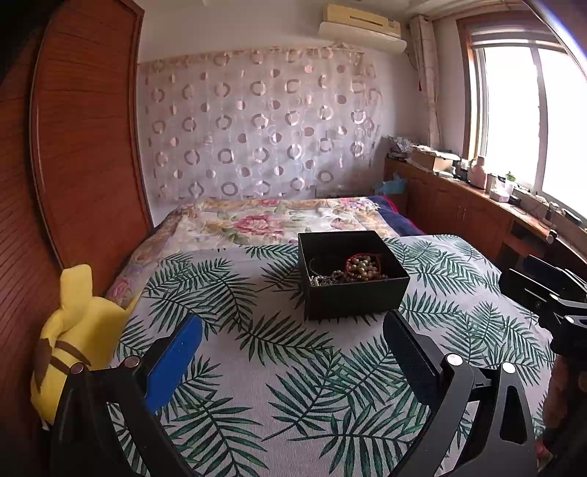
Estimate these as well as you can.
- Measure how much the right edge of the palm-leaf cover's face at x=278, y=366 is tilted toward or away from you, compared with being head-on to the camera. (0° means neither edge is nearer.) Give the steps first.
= Normal (right, down, forward): (-0.01, -0.88, -0.48)
Result: 3° toward me
